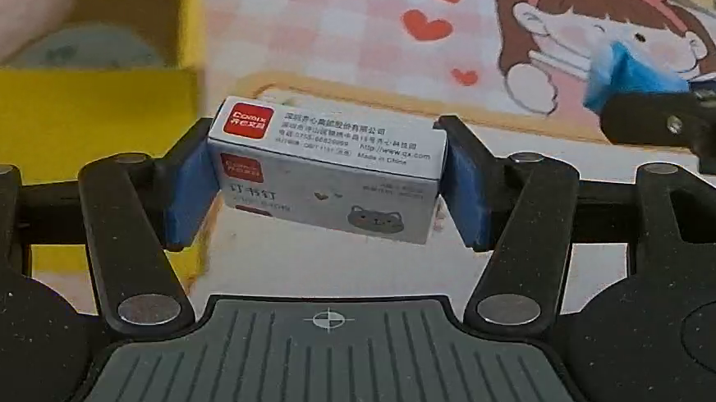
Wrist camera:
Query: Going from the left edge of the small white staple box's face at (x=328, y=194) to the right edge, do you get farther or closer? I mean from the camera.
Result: Closer.
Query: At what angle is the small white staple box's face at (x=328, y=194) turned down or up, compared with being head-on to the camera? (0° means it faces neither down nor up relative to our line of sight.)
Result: Down by 50 degrees.
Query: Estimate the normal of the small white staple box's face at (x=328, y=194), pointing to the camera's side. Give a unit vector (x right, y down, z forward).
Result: (-0.19, 0.76, -0.62)
